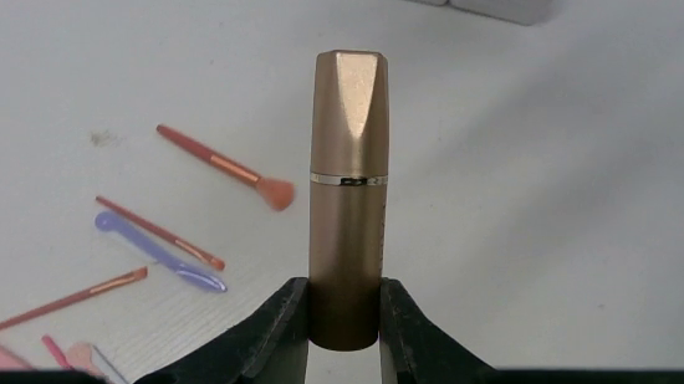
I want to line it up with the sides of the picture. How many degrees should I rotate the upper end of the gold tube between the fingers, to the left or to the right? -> turn it 2 degrees left
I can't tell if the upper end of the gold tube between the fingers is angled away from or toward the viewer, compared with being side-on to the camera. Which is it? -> toward
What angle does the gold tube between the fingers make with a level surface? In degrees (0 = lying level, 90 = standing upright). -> 31 degrees
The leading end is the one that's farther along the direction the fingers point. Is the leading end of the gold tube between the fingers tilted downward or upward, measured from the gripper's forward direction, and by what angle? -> 54 degrees up
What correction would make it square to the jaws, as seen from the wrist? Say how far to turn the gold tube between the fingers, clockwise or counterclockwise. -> turn it 3 degrees CCW
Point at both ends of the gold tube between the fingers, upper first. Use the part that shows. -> column 353, row 51 and column 343, row 350
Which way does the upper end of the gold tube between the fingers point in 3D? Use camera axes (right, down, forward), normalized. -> (0.03, -0.99, -0.17)
